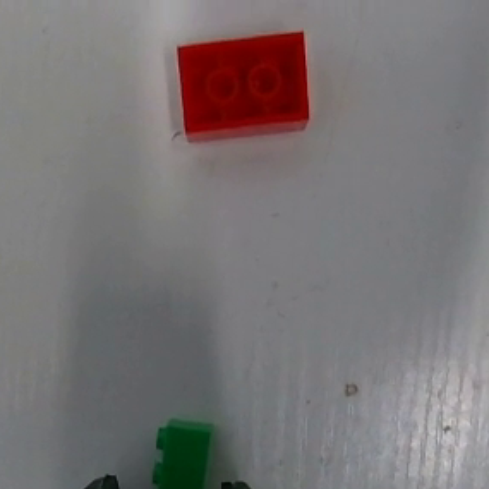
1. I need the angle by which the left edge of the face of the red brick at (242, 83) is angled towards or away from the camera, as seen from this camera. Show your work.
Normal (right, down, forward): (0.02, -0.02, -1.00)
Result: 1 degree towards.
